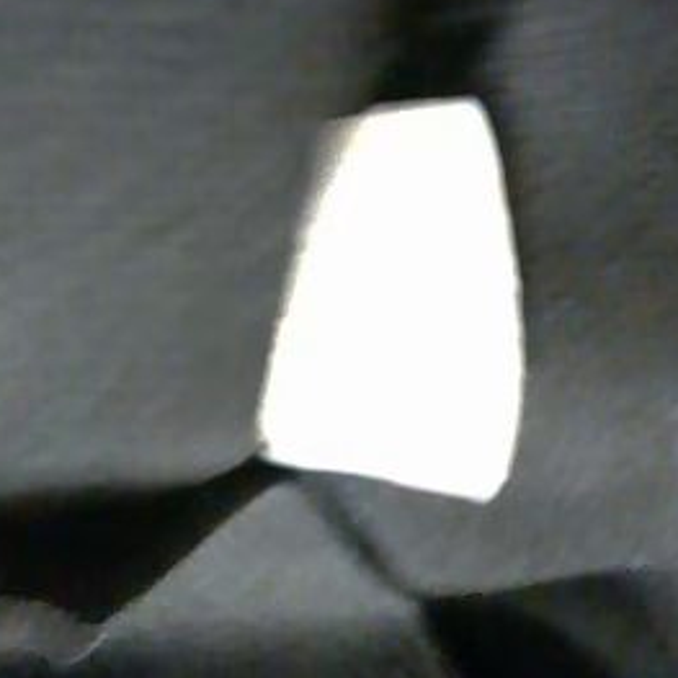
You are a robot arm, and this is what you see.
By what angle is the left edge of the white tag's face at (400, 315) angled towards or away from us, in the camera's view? away by 4°
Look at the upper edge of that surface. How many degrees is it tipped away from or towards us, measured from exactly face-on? towards by 32°
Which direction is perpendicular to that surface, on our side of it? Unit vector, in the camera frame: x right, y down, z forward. [-0.12, 0.56, -0.82]
